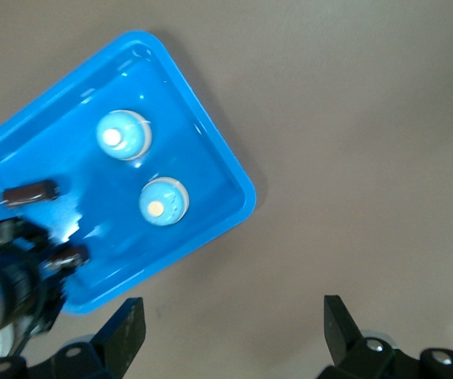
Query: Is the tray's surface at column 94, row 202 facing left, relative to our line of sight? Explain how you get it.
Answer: Normal (right, down, forward): (-0.11, 0.23, -0.97)
Result: Yep
